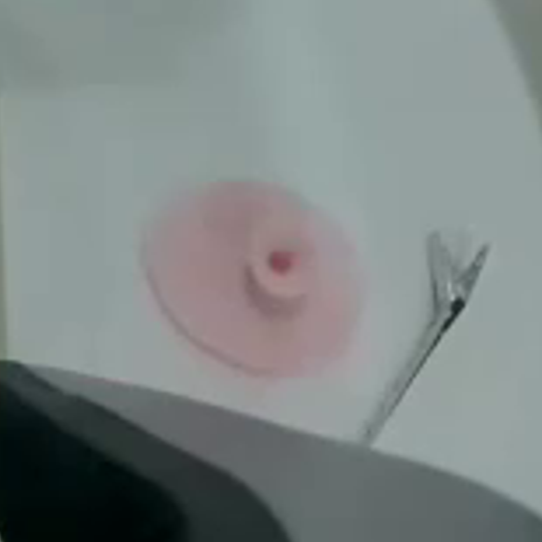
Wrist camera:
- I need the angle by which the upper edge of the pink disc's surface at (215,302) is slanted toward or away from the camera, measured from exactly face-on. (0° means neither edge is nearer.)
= 8° away from the camera
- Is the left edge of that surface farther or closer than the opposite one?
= closer
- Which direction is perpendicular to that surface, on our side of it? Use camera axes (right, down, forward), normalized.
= (0.40, -0.19, -0.90)
